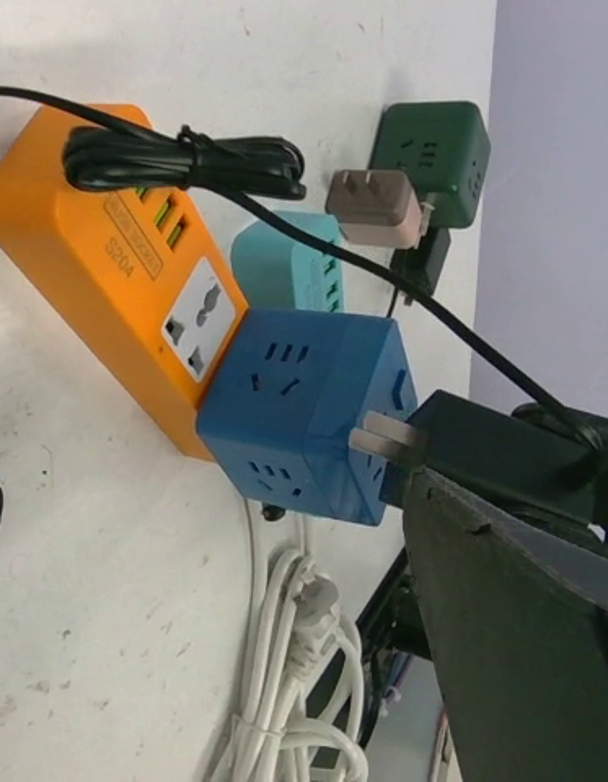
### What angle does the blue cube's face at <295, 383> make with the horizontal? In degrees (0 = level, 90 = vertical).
89°

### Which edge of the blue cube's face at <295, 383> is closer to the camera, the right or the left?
Right

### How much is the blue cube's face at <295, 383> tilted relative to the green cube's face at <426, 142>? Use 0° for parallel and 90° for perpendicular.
14°

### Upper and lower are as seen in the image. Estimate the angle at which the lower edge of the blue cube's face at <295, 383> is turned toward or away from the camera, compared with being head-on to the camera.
Toward by 31°

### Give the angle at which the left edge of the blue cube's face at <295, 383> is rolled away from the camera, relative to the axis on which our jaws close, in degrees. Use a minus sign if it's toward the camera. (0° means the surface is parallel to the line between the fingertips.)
21

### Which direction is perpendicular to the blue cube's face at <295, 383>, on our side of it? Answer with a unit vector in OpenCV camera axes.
[-0.27, -0.49, -0.83]

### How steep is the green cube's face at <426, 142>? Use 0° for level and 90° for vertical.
87°

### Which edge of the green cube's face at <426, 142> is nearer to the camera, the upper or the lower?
Lower

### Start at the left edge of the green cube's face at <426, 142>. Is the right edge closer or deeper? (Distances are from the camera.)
Closer

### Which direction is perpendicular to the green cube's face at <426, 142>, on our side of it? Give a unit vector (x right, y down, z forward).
[-0.32, -0.26, -0.91]

